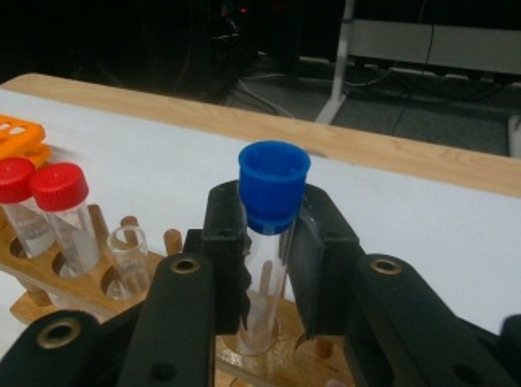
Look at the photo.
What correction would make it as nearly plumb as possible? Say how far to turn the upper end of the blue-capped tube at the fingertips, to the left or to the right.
turn it 2 degrees to the left

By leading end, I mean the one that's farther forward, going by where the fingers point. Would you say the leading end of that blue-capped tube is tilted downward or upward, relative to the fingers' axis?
downward

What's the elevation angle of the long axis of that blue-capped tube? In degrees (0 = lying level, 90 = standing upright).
87 degrees

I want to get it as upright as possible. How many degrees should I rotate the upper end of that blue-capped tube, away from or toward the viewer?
turn it 2 degrees toward the viewer

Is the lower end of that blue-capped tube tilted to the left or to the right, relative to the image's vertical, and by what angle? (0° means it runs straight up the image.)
4 degrees to the left

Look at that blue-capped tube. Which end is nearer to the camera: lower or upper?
the upper end

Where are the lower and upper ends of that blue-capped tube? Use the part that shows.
(259, 356) and (275, 141)

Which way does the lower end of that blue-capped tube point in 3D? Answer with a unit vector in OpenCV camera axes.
(-0.03, 0.77, 0.63)

